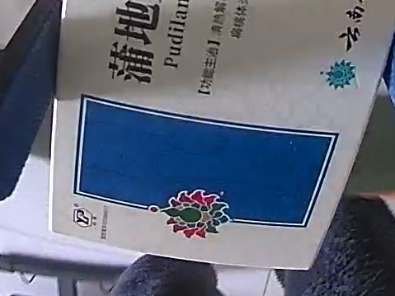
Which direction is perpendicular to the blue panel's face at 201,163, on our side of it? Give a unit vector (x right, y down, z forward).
x=-0.02, y=0.56, z=-0.83

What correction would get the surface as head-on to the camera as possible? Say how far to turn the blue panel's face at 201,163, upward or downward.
turn it up by 36°

